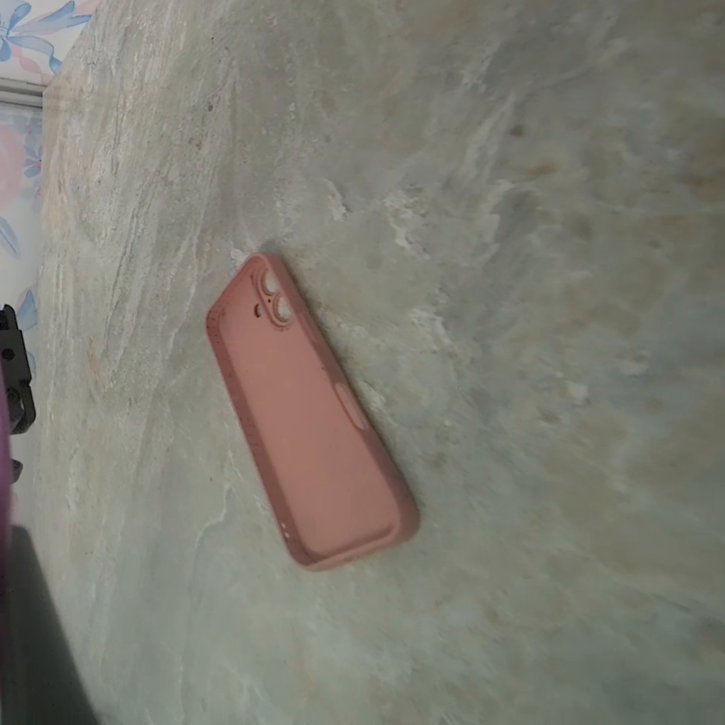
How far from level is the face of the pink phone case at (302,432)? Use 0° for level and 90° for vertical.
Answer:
0°
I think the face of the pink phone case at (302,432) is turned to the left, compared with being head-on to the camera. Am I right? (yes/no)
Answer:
yes
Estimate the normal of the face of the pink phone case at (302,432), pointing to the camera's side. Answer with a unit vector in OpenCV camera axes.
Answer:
[-0.68, -0.01, -0.73]
